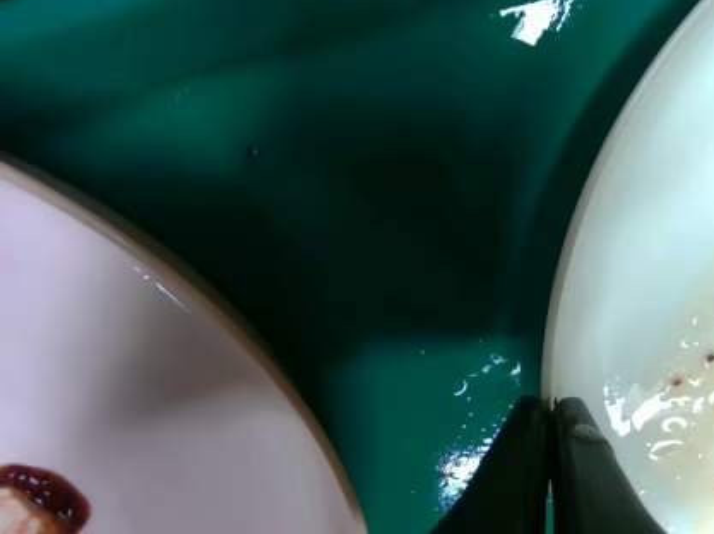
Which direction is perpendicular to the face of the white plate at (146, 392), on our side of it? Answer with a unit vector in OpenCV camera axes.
[-0.15, 0.32, -0.94]
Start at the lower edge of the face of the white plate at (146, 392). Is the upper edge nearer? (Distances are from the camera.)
yes
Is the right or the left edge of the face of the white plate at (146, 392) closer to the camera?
the right edge
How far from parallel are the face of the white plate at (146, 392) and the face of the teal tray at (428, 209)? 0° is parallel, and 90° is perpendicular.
3°
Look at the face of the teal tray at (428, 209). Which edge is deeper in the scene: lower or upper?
the lower edge
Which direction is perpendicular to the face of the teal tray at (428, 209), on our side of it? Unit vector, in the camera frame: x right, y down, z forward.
[-0.20, 0.31, -0.93]
